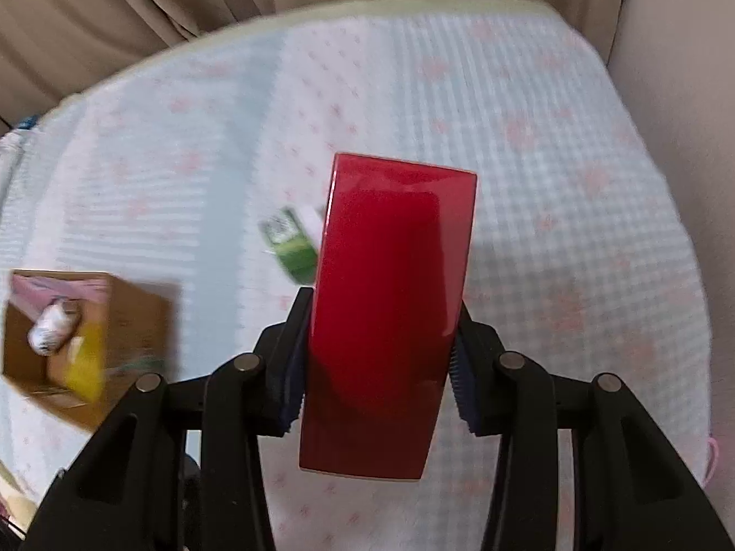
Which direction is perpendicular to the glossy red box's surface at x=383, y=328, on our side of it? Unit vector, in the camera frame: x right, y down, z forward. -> (0.02, 0.10, -0.99)
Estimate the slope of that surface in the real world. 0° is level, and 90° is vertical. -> 24°
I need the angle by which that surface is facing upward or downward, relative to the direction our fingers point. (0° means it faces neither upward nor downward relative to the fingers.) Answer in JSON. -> {"direction": "up", "degrees": 21}
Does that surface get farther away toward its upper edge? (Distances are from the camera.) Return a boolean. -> False
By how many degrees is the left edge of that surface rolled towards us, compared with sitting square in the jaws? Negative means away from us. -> 2
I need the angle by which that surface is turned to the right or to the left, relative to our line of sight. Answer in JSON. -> {"direction": "right", "degrees": 4}
